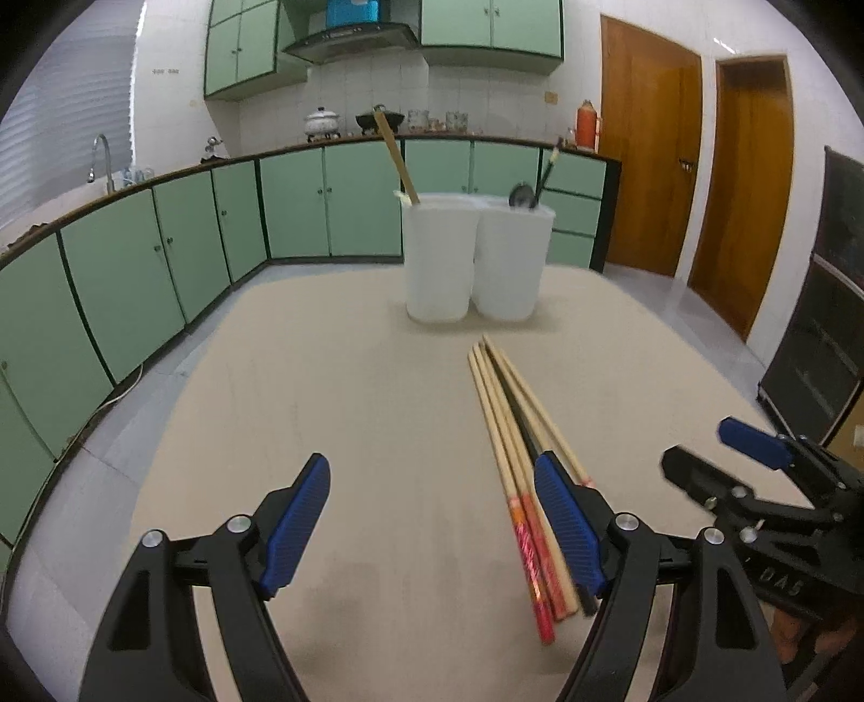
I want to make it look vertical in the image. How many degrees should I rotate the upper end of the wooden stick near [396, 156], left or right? turn it 23° right
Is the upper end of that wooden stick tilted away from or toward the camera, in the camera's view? toward the camera
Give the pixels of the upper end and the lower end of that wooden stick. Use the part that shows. [376, 109] and [416, 204]
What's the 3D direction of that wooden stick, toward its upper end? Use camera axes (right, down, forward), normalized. [-0.28, -0.51, -0.81]
